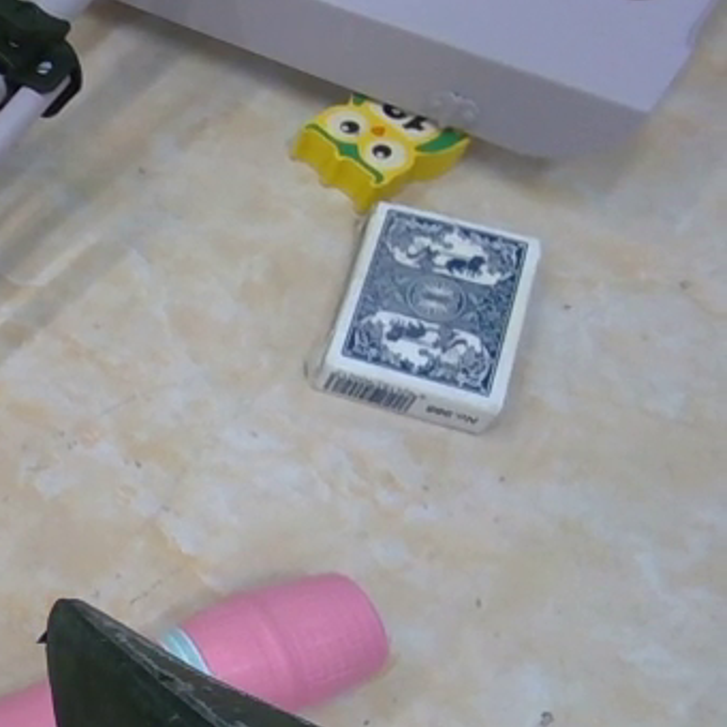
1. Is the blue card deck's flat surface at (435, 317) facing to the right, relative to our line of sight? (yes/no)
yes
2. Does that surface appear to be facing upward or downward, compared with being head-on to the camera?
up
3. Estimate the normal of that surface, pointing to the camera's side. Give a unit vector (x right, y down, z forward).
x=0.29, y=-0.53, z=-0.80
